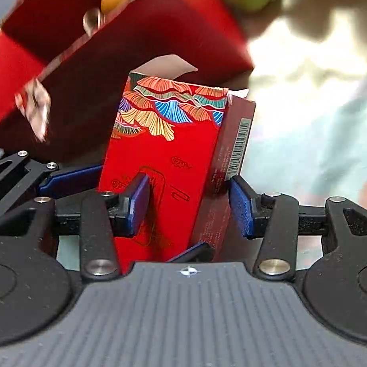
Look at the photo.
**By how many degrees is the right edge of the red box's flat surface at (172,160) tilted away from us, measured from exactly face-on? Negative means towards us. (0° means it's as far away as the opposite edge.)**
-33

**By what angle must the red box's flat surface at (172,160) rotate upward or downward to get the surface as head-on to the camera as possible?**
0°

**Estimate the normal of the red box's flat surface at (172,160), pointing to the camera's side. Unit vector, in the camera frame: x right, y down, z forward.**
[-0.51, 0.07, -0.85]

